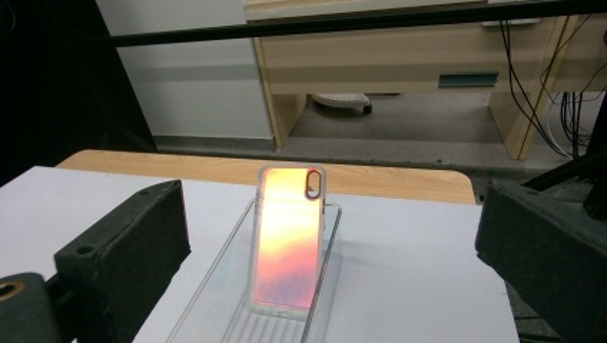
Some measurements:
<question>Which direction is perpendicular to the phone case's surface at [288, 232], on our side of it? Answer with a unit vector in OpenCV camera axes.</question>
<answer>[-0.20, -0.22, -0.95]</answer>
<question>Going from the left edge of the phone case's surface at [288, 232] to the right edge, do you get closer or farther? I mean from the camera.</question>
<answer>closer</answer>
